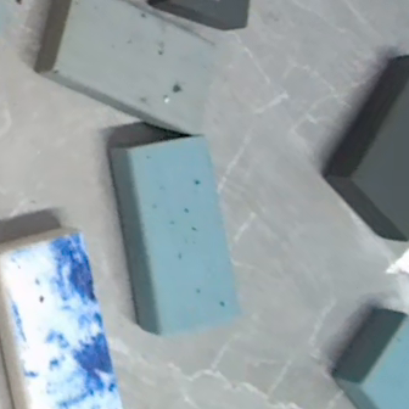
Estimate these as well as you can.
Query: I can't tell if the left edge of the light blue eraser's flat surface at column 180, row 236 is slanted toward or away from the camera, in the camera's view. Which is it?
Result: Toward
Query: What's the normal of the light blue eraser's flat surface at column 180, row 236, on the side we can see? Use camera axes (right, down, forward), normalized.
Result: [0.62, 0.04, -0.78]
